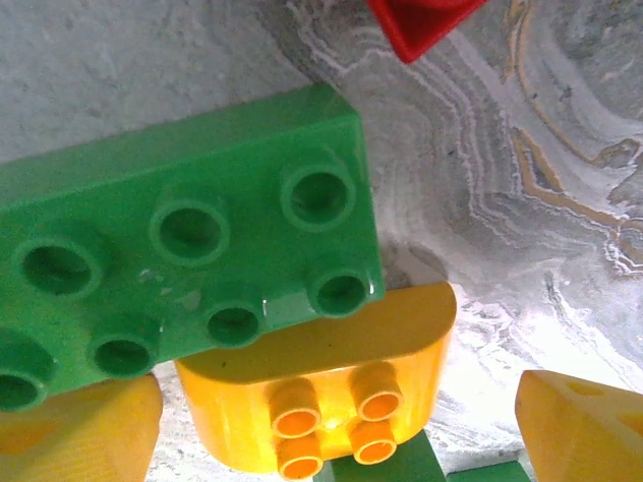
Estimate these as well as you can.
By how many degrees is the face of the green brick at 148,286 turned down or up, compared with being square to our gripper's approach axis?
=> Down by 5 deg.
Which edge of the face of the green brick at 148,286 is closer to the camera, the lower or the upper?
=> The upper edge.
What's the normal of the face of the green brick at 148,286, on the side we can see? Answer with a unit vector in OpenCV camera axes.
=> x=0.19, y=0.49, z=-0.85
